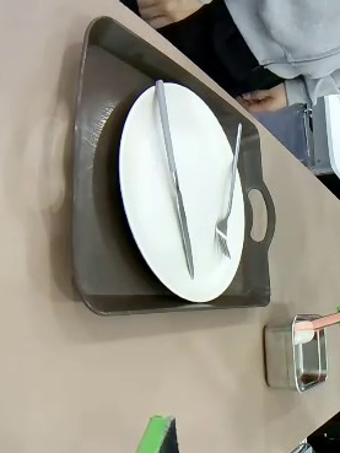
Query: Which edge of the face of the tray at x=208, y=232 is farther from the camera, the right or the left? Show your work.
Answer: Normal (right, down, forward): (0.75, -0.15, -0.64)
Result: right
